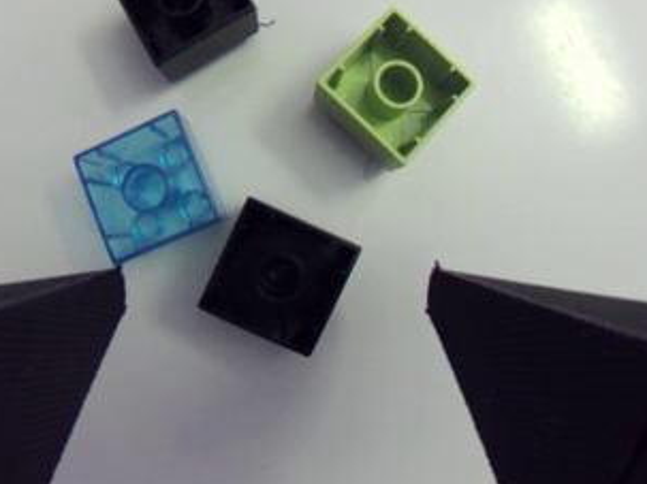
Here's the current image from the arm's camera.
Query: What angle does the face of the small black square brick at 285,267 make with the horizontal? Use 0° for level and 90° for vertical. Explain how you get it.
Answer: Normal (right, down, forward): (0.10, -0.04, -0.99)
Up: (0.08, 0.06, -0.99)
Result: 6°.
